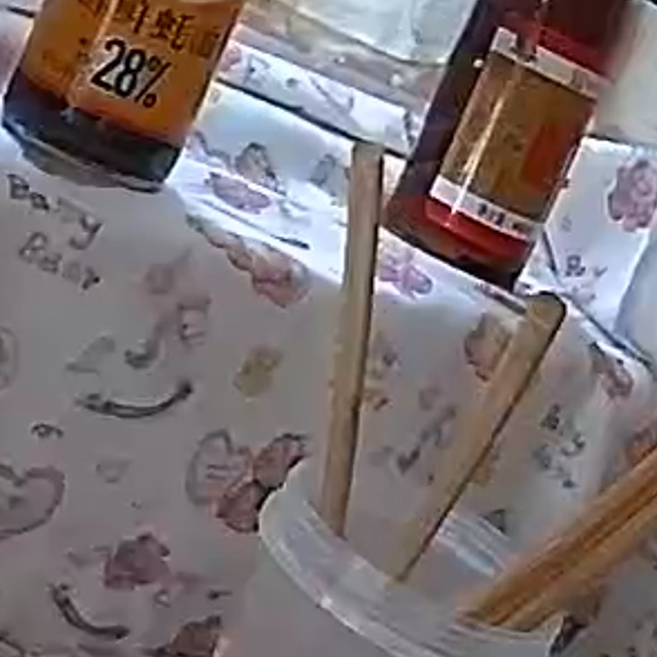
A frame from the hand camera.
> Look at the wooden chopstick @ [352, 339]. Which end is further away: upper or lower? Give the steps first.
Ends: upper [368, 142]; lower [326, 536]
Axis, lower to upper (right, down, forward): [0.06, -0.72, -0.69]
Result: the lower end
